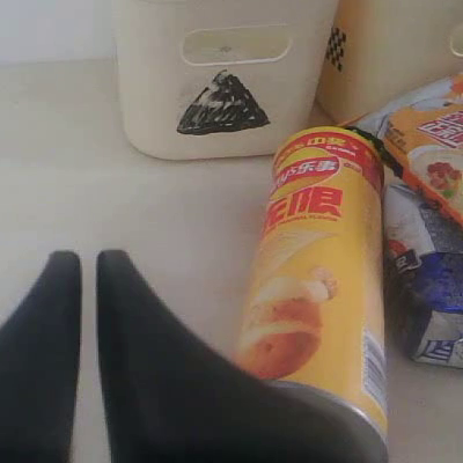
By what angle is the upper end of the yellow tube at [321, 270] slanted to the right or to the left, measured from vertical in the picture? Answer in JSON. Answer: {"direction": "right", "degrees": 5}
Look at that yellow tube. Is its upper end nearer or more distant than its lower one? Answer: more distant
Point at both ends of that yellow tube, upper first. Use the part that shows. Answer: [335, 126] and [307, 424]
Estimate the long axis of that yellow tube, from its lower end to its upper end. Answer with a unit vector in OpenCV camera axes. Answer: x=0.19, y=-0.65, z=0.74
